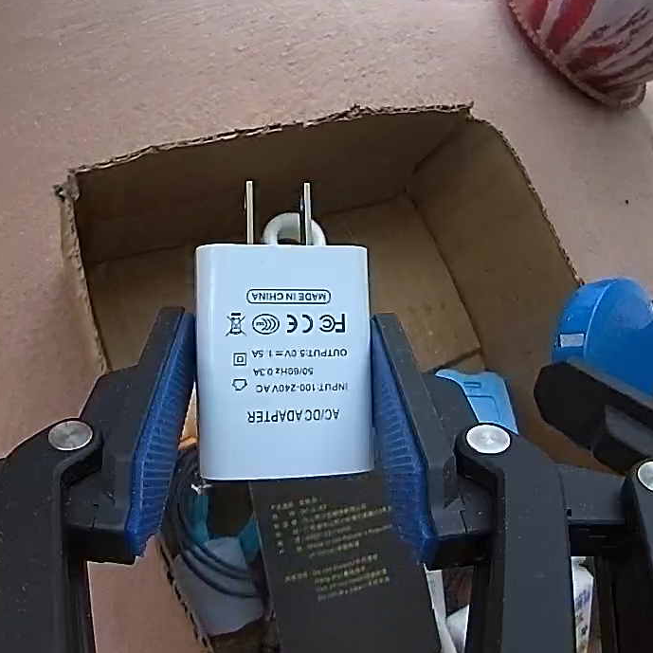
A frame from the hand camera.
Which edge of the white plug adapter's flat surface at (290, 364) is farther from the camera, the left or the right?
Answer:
right
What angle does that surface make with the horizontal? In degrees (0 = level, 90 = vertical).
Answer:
17°
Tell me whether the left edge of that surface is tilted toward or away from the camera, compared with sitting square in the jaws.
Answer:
toward
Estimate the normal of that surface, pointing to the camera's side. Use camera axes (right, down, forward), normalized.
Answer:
x=0.25, y=-0.03, z=-0.97
